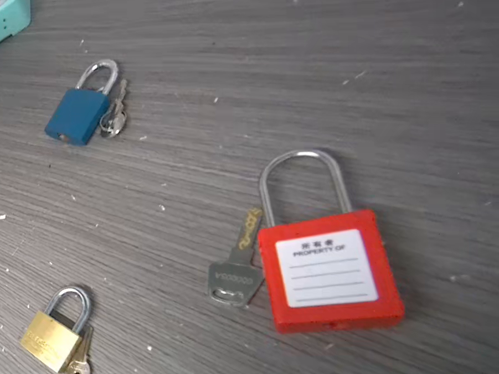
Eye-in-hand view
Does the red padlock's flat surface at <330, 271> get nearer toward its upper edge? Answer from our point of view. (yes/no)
no
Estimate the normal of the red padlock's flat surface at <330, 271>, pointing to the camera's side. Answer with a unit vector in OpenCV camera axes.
(-0.08, -0.47, -0.88)
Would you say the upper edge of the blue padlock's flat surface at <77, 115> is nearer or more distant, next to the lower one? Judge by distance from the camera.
more distant
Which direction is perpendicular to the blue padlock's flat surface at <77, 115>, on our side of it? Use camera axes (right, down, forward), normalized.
(-0.05, -0.44, -0.90)
